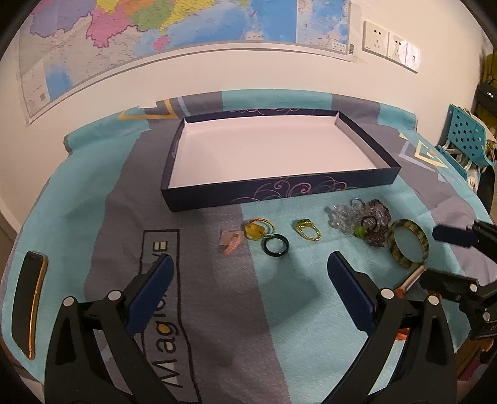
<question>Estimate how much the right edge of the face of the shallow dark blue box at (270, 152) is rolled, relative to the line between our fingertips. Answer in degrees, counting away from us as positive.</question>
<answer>-1</answer>
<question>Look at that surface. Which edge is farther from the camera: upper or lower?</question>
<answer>The upper edge</answer>
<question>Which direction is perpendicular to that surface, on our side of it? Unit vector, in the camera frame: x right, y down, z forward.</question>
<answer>[0.00, -0.66, -0.75]</answer>
